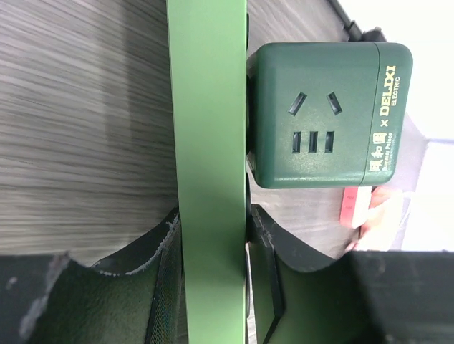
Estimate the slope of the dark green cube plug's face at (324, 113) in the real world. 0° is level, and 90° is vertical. 47 degrees
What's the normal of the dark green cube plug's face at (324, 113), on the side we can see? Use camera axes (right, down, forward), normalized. (-0.02, 0.28, -0.96)
